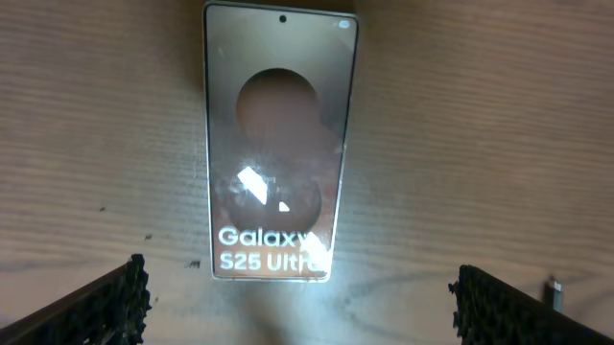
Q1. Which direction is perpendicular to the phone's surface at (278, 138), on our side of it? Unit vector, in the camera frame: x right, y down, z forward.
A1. (0.09, 0.35, -0.93)

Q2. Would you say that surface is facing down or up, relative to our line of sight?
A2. Down

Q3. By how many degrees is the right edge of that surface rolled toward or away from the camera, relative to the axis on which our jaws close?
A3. 6 deg away

